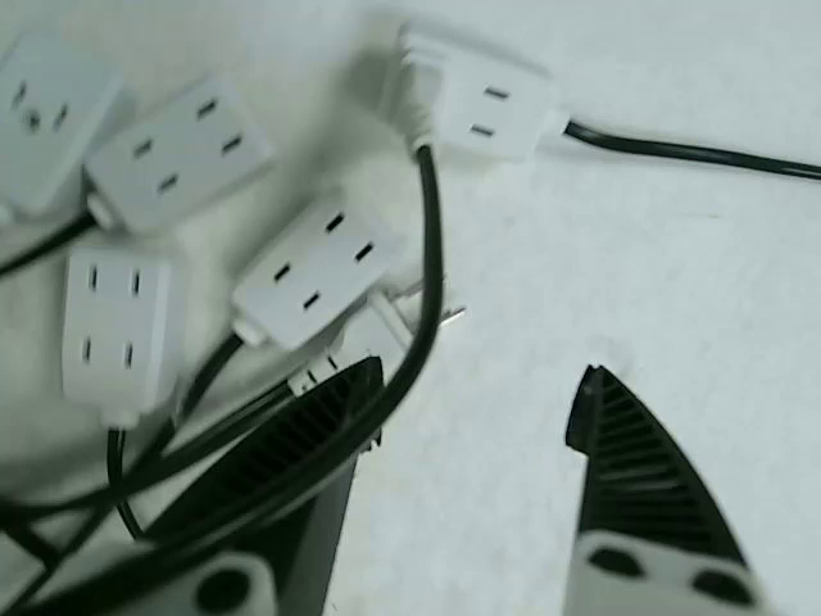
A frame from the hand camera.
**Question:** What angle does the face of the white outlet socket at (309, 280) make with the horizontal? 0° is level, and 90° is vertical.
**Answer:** 8°

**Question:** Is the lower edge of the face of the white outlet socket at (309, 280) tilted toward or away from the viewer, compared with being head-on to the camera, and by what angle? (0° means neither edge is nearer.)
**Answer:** 10° away

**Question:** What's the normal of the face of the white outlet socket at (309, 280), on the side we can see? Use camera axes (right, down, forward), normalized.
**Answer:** x=0.18, y=0.22, z=-0.96

